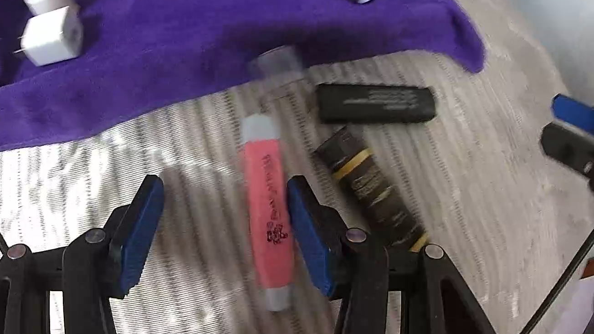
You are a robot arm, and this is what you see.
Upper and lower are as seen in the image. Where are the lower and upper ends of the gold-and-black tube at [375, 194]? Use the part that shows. [418, 252] and [328, 137]
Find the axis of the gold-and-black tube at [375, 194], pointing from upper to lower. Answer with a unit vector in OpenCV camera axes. (0.63, 0.77, -0.07)
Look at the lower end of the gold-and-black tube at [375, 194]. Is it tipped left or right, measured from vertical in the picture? Right.
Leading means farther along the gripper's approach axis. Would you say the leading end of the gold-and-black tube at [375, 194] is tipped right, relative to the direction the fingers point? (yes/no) No.
